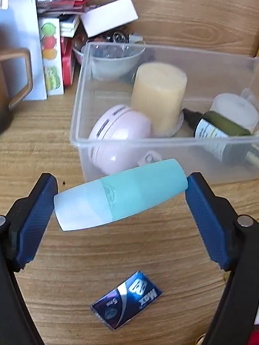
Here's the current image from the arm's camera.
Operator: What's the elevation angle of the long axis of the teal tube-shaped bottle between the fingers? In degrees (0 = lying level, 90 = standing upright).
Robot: 7°
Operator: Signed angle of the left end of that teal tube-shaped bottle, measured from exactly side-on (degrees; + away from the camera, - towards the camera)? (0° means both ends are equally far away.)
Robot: -8
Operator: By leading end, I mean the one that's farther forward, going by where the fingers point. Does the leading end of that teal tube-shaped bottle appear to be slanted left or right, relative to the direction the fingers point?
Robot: right
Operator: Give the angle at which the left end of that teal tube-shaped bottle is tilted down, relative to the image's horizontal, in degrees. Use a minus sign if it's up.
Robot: 20
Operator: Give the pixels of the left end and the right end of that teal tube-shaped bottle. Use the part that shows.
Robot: (56,217) and (183,170)
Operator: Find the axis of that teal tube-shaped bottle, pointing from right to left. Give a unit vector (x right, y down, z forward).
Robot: x=-0.92, y=0.34, z=-0.20
